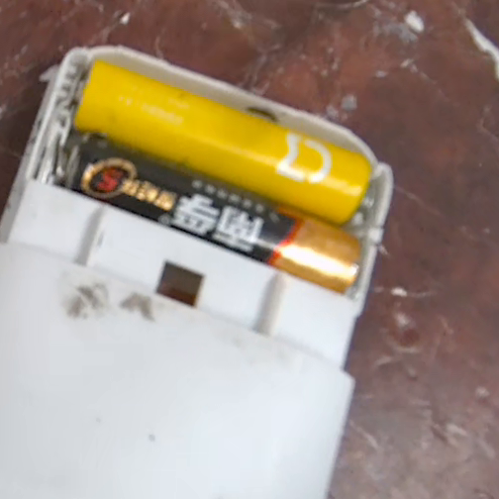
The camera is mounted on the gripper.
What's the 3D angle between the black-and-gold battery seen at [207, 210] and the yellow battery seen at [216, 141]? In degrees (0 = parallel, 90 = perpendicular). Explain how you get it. Ends: right [360, 271]; left [70, 156]
Axis, left to right (right, down, forward): (0.89, 0.37, 0.26)
Other ends: right [362, 198]; left [84, 89]
Other axis, left to right: (0.89, 0.37, 0.28)
Result: 1 degree
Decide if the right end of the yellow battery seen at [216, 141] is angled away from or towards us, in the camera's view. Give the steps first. Ends: right [362, 198]; left [84, 89]
Axis, left to right (right, down, forward): (0.89, 0.37, 0.28)
Result: away
